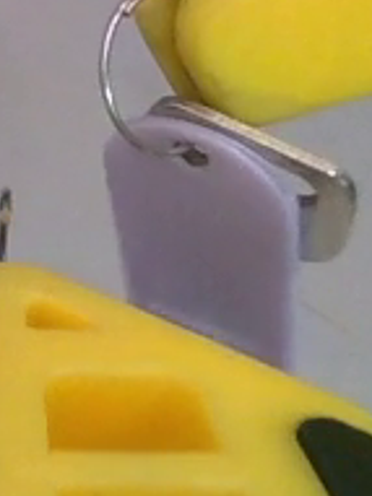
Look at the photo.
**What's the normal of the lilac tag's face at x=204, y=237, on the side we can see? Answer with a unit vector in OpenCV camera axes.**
x=-0.46, y=0.62, z=-0.64

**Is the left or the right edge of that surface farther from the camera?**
The left edge

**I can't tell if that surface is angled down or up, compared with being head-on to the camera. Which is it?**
Down

